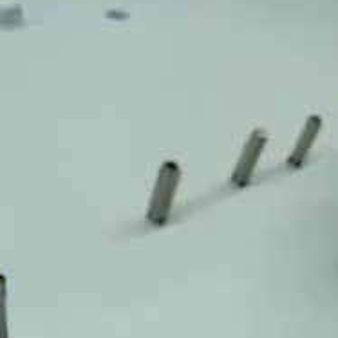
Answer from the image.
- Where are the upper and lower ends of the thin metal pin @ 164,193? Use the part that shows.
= 173,162 and 154,224
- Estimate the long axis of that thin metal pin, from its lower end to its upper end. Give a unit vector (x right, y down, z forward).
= [0.21, -0.70, -0.68]
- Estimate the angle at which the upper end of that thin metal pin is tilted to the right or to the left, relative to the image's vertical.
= To the right by 17 degrees.
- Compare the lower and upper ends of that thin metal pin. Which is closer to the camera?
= The upper end.
